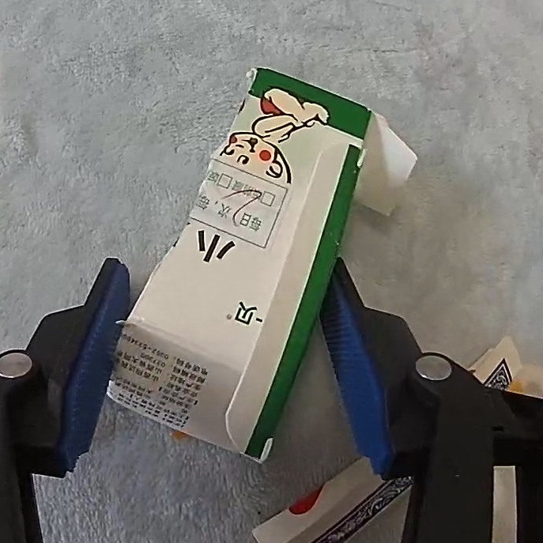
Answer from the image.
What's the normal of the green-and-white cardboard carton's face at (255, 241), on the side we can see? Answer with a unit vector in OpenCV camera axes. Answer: (0.10, -0.35, -0.93)
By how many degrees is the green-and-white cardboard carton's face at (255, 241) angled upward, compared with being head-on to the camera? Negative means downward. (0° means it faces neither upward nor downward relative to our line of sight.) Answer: 24
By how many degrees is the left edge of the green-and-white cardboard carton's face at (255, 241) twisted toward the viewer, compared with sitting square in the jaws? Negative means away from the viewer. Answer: 0
